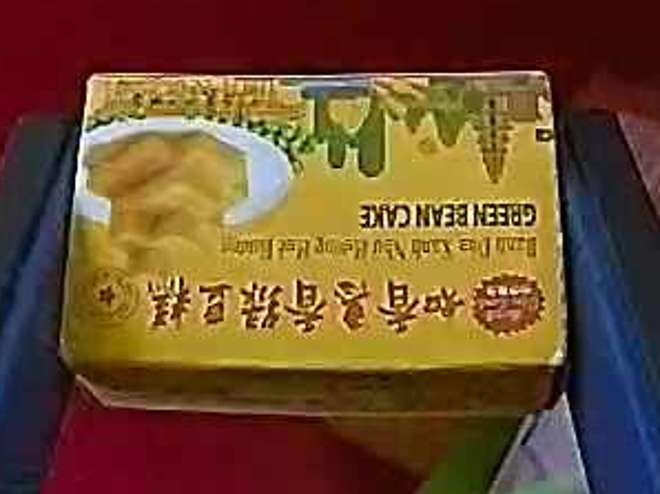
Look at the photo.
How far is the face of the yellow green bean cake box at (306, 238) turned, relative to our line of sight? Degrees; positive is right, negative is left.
-5
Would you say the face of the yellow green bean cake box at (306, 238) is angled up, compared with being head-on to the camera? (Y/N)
Y
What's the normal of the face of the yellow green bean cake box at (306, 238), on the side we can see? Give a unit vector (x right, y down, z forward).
x=-0.06, y=-0.36, z=-0.93
